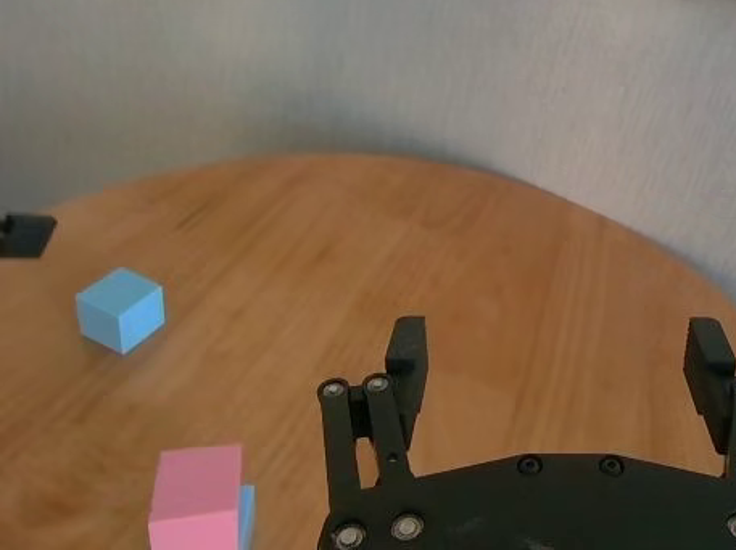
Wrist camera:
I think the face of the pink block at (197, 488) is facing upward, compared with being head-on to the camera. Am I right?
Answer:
yes
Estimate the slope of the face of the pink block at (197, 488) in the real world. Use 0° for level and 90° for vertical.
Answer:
1 degree
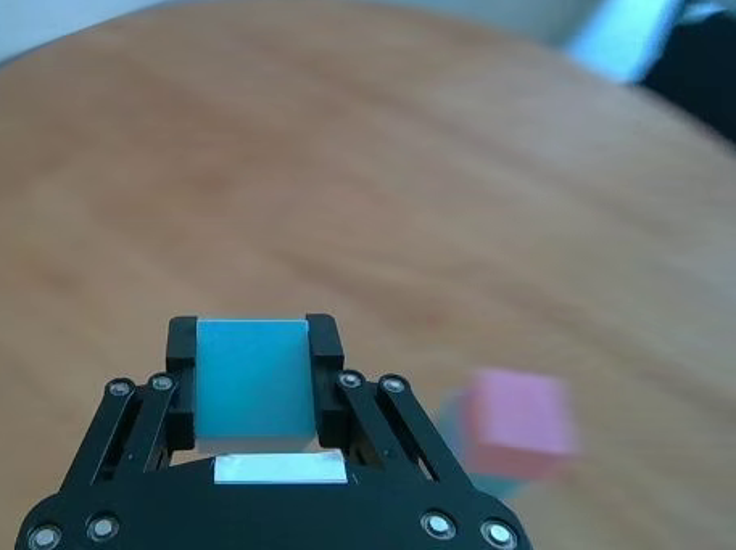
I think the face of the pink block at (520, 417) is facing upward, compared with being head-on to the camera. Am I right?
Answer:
yes
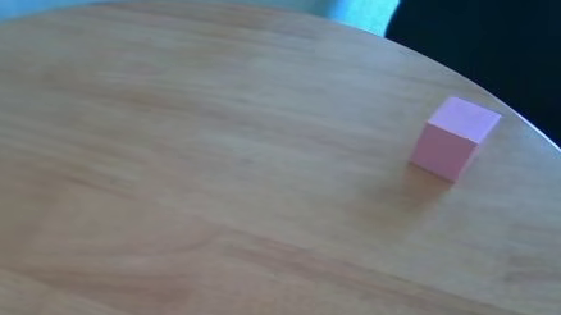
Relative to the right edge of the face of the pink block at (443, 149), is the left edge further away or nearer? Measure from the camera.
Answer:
further away
